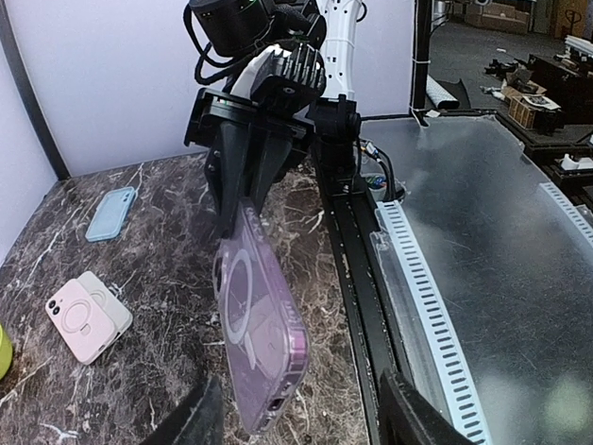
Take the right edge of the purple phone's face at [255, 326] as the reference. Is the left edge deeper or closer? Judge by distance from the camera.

deeper

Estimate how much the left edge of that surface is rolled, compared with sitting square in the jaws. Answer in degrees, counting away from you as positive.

62

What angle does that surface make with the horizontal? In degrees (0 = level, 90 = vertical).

60 deg

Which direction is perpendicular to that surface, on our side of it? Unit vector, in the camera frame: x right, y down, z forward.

[-0.89, -0.19, -0.42]

